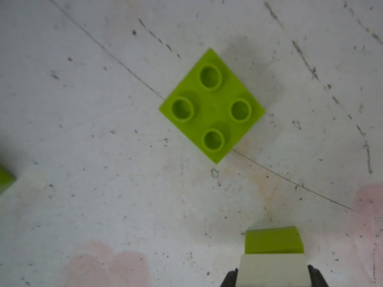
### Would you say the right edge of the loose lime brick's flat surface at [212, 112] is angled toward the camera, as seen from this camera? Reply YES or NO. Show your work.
Normal (right, down, forward): (-0.26, 0.14, -0.96)
Result: YES

